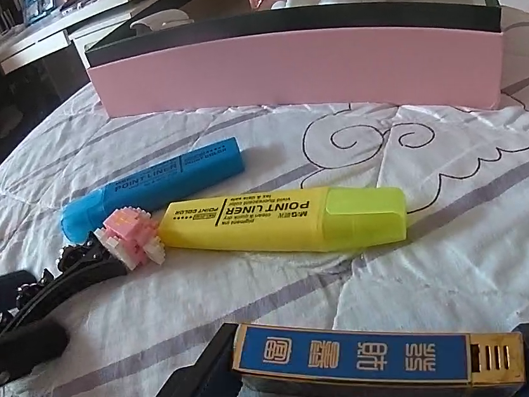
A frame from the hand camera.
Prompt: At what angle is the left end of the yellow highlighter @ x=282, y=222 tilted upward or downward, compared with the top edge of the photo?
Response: down by 3 degrees

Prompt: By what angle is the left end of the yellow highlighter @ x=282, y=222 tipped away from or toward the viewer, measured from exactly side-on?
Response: away by 22 degrees

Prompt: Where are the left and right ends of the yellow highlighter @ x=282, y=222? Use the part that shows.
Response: x=158, y=228 and x=406, y=216

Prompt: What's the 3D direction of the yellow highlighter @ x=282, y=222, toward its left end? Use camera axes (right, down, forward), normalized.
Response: (-0.93, 0.06, 0.37)

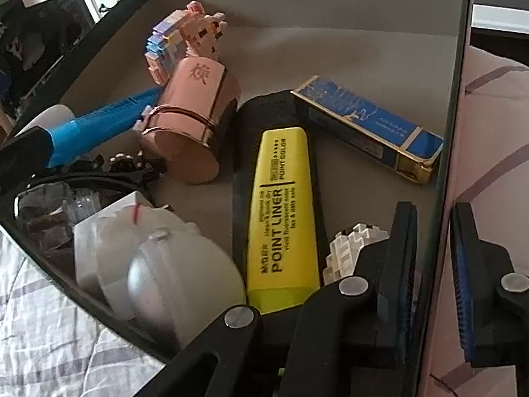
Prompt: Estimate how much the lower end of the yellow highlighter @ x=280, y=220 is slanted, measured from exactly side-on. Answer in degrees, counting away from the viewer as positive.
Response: -32

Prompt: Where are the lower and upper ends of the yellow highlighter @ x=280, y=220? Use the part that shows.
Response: x=286, y=313 and x=281, y=125

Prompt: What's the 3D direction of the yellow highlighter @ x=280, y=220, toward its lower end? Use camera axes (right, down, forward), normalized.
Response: (-0.03, 0.84, -0.54)

